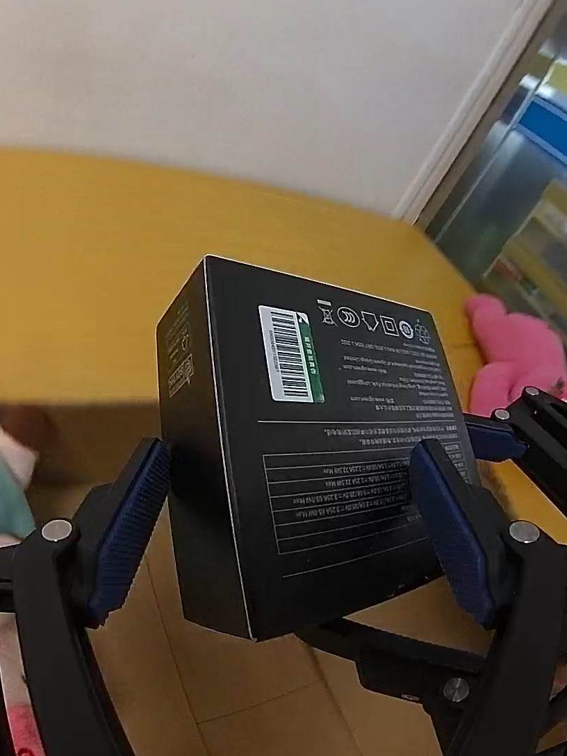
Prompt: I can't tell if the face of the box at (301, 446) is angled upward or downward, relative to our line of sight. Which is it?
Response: upward

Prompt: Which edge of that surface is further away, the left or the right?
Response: the right edge

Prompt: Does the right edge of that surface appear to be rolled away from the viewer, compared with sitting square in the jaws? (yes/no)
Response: yes

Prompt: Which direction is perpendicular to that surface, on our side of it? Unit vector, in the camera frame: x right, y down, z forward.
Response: (0.50, -0.33, -0.80)

